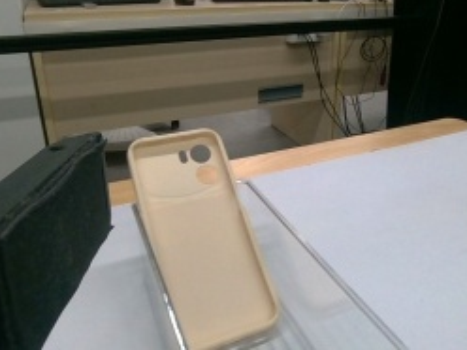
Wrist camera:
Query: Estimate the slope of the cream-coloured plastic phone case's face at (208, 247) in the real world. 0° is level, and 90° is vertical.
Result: 36°.
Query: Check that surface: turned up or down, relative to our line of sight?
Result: Up.
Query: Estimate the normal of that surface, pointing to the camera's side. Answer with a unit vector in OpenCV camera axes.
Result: (0.14, -0.46, -0.88)
